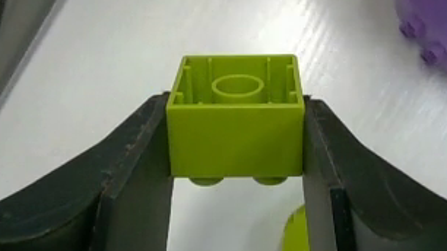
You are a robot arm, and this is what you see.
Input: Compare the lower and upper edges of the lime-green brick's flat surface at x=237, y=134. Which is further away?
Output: The lower edge
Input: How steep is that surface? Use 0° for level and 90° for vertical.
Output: 28°
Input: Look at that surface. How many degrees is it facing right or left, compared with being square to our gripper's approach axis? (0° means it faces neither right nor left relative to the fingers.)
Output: Left by 2°
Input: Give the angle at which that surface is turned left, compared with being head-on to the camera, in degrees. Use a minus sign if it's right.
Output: 4
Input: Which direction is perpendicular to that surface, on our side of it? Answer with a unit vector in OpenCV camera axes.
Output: [-0.08, 0.47, -0.88]
